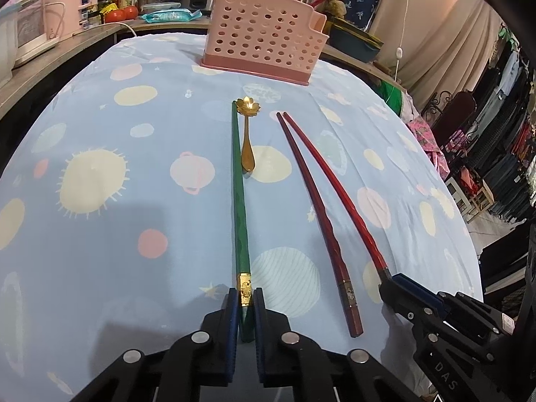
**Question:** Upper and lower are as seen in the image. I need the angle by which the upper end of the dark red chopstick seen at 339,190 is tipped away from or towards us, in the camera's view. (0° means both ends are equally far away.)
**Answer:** away from us by 27°

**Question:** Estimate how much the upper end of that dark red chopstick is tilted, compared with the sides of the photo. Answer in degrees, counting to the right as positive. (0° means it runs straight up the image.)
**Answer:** -32

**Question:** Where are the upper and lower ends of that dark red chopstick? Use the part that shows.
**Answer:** 284,112 and 384,274

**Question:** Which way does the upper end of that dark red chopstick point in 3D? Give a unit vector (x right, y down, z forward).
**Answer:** [-0.37, -0.79, 0.48]

